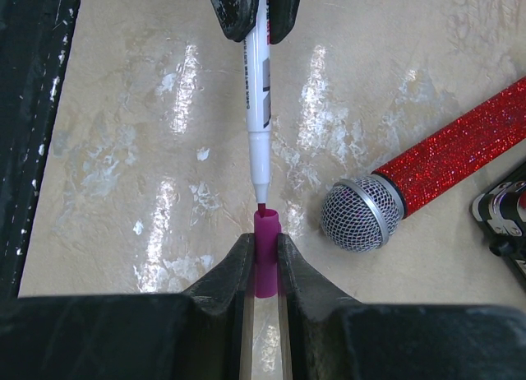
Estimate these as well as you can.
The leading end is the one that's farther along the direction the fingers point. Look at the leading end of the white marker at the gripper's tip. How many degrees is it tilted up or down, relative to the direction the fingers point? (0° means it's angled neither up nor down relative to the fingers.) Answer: 58 degrees up
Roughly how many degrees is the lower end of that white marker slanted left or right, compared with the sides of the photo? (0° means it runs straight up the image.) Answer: 1 degree right
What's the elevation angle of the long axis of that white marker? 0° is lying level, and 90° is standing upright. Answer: 21 degrees
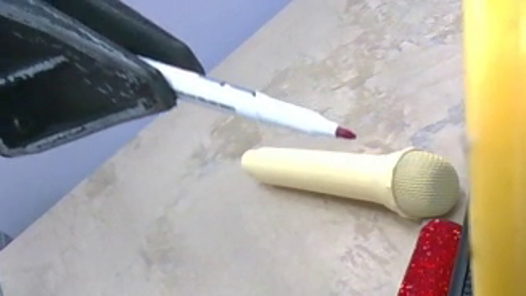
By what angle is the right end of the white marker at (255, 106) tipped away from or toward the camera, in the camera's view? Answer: 34 degrees toward
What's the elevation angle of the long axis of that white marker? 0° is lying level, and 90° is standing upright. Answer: 23 degrees
